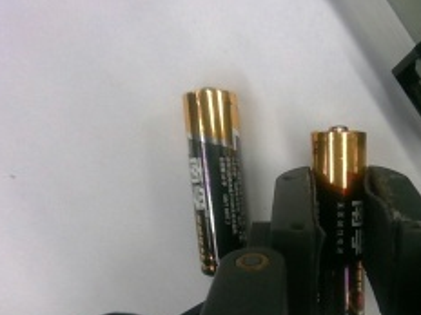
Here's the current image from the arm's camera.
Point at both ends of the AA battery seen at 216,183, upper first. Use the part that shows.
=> 209,89 and 224,273
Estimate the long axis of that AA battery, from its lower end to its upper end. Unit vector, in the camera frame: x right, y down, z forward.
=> [-0.07, -1.00, 0.03]
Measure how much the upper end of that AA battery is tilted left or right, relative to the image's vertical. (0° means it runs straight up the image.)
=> 5 degrees left.
